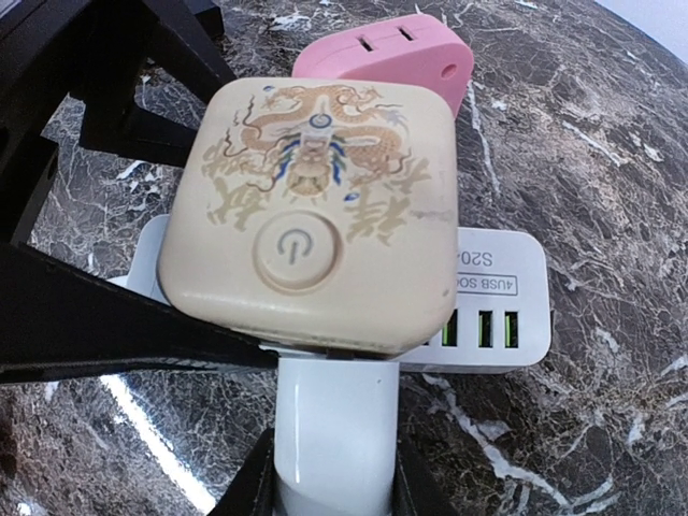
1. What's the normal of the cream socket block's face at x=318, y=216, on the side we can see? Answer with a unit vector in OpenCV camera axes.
[-0.02, -0.30, -0.95]
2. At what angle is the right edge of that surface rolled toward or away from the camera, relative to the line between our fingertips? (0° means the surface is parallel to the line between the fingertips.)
2° toward
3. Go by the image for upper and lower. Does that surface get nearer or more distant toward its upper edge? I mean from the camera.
more distant
